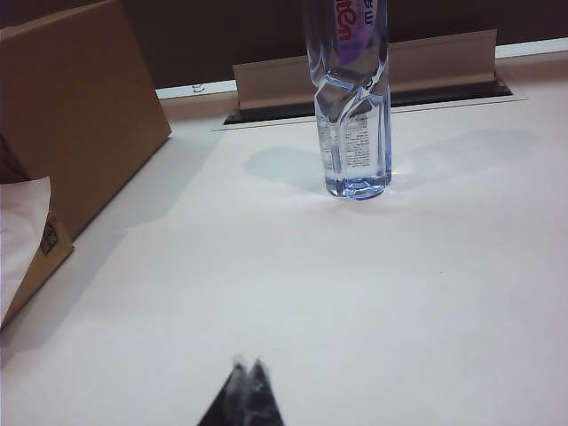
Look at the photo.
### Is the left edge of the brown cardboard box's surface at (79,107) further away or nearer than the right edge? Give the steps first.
Normal (right, down, forward): x=0.97, y=-0.02, z=-0.26
Result: nearer

